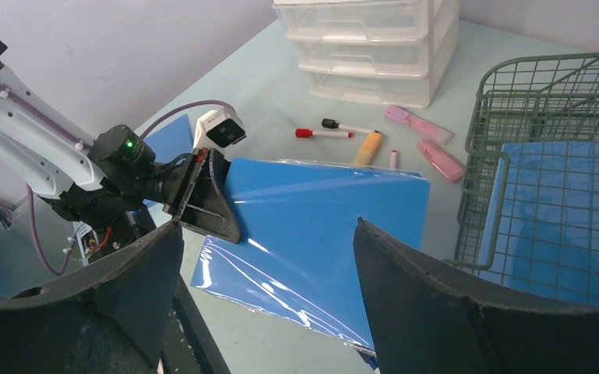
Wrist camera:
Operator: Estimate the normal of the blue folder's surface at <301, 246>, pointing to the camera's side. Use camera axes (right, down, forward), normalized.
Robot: (-0.33, -0.33, -0.88)
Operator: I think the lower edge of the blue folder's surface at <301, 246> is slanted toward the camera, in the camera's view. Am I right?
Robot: Yes.
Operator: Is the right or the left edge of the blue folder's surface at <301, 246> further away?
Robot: The left edge.
